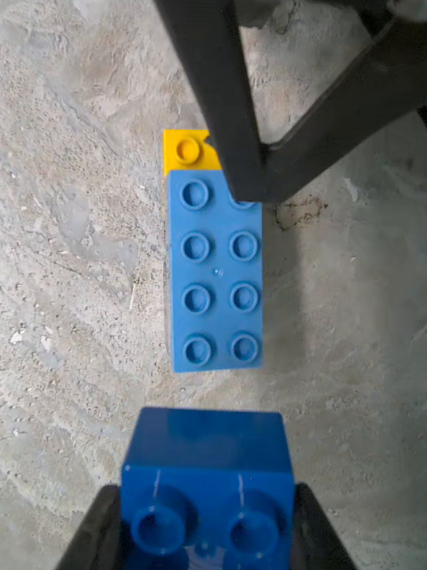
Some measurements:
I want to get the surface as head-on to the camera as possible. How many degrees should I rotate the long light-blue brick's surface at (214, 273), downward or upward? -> turn it up by 5 deg
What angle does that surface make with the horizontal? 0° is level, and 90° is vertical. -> 4 deg
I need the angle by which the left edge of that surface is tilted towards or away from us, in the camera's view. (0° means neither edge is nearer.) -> towards by 8 deg
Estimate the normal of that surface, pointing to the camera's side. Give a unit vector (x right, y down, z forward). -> x=0.13, y=0.11, z=-0.98
